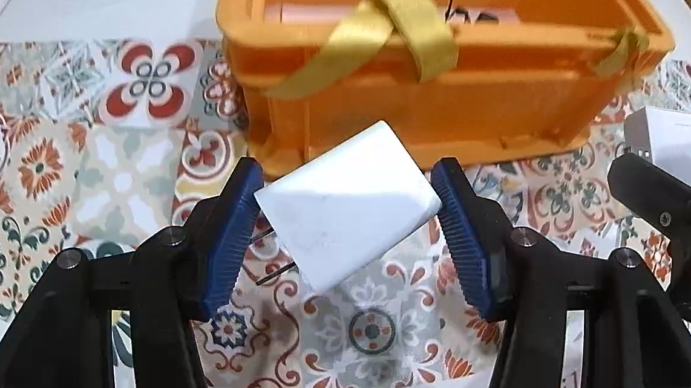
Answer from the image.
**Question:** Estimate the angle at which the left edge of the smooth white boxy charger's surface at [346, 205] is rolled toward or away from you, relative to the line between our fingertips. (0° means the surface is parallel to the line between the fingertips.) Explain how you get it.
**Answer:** Normal (right, down, forward): [0.04, -0.20, -0.98]
Line between the fingertips: [1.00, 0.00, 0.01]
Result: 2° toward me

